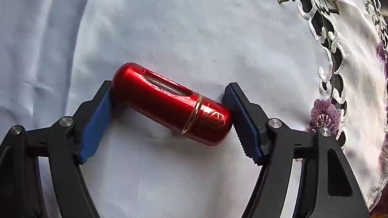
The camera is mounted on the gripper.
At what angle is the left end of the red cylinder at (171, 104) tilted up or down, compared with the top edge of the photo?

up by 28 degrees

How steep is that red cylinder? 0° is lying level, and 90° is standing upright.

2 degrees

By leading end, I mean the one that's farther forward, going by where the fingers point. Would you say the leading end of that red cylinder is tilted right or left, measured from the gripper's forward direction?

left

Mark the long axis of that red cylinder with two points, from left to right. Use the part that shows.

(115, 73) and (228, 132)

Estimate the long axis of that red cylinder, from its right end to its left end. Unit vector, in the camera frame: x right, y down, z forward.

x=-0.88, y=-0.45, z=-0.12

